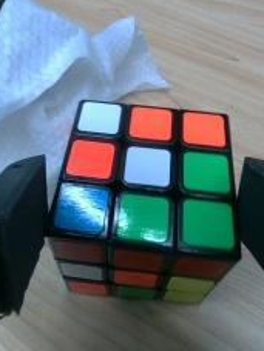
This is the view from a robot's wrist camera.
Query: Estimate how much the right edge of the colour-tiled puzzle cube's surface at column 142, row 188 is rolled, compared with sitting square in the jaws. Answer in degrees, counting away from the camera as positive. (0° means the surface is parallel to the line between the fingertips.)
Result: 0
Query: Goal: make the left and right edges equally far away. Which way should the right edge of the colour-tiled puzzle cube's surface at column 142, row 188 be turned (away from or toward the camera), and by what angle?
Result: turn it 6° toward the camera
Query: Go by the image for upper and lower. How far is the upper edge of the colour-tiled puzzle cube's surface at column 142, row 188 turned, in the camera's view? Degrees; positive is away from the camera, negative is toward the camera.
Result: 29
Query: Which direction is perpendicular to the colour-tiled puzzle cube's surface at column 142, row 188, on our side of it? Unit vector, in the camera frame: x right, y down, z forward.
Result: (0.06, -0.52, -0.85)
